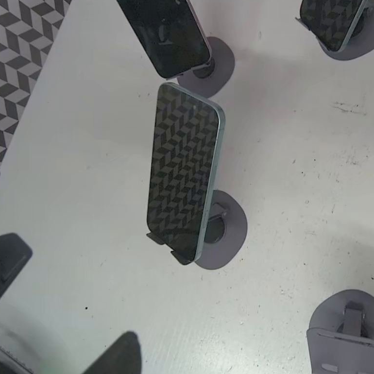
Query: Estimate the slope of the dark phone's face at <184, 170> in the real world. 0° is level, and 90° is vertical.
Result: 29 deg
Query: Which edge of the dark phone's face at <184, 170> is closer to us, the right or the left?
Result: the right edge
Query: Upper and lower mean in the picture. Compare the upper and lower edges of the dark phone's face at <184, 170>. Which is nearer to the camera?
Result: the upper edge
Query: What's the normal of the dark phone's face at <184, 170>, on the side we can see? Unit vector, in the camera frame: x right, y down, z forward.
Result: [-0.61, 0.28, -0.74]
